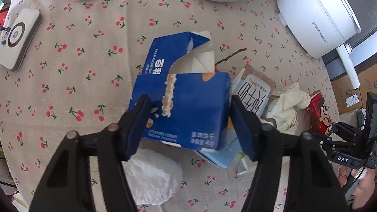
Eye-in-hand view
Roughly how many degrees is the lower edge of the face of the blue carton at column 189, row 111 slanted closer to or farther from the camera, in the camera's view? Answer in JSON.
{"direction": "closer", "degrees": 7}

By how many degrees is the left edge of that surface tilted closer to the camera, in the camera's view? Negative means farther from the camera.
-24

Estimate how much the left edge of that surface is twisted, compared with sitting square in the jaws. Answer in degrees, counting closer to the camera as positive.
-25

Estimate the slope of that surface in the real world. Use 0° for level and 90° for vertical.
43°.

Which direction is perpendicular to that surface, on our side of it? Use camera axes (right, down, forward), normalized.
[-0.42, -0.14, -0.90]

